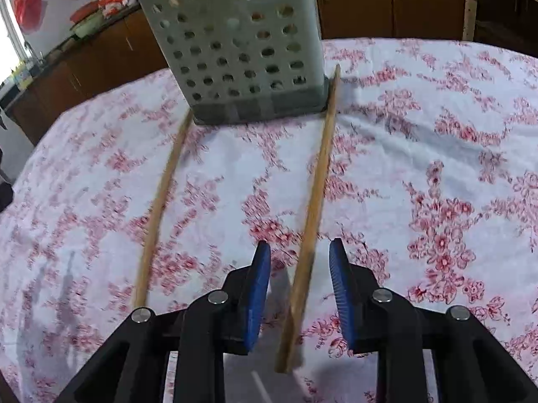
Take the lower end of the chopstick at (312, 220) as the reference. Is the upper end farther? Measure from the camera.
yes
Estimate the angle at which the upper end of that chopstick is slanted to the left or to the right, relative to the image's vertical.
10° right
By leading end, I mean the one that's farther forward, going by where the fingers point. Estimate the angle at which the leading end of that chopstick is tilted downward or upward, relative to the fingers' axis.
39° up
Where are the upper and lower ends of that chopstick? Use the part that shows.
(338, 65) and (282, 372)
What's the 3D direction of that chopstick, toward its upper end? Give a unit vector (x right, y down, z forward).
(0.25, -0.83, 0.50)
